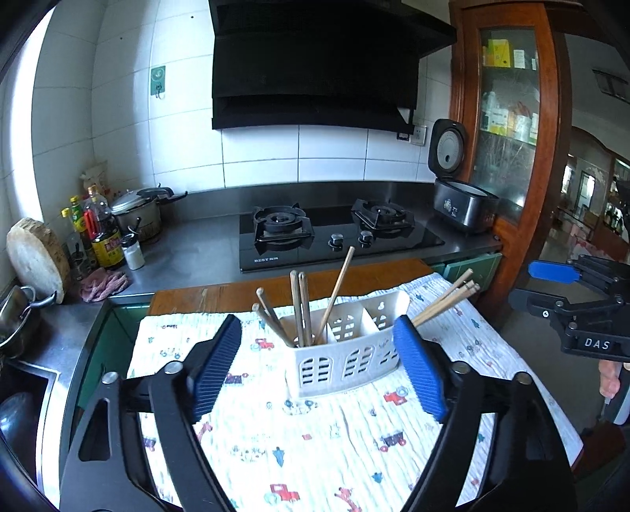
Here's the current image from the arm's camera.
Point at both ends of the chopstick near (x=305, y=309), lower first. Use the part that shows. (x=309, y=346) and (x=302, y=271)
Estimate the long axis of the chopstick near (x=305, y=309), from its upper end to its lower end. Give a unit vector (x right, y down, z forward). x=0.03, y=0.81, z=0.59
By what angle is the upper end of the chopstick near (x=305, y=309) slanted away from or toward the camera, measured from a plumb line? 6° toward the camera
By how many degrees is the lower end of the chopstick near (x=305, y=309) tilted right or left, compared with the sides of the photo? 5° right
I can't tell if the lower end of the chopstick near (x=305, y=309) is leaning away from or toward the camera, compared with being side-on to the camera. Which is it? away from the camera
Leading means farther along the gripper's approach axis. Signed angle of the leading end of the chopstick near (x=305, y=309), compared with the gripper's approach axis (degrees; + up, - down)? -70
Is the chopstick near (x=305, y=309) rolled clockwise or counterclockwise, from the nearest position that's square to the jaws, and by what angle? 2° counterclockwise
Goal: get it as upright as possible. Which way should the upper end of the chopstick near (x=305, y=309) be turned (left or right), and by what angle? turn it 3° right
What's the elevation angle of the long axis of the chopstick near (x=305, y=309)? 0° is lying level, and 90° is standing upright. 83°
